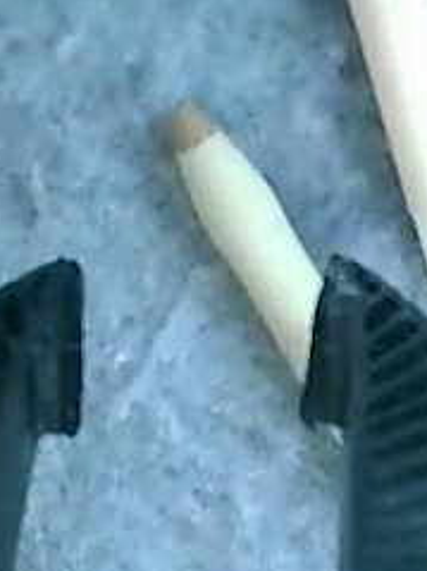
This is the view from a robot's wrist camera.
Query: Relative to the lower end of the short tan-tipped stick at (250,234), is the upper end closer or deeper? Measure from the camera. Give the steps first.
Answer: Ends: upper (179,106); lower (325,367)
Axis, lower to upper (right, down, forward): [-0.48, -0.84, -0.25]
Result: Closer.
